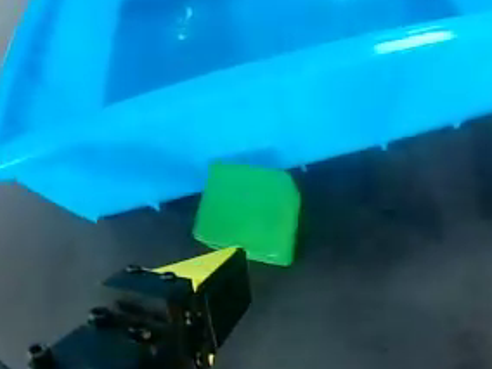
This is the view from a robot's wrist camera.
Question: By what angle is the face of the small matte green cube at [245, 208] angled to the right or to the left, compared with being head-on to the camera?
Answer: 16 deg left

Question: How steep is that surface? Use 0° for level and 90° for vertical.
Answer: 5 deg

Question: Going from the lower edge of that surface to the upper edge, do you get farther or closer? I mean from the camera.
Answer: Farther

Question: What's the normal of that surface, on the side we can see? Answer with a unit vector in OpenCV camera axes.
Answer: x=-0.27, y=-0.27, z=-0.92

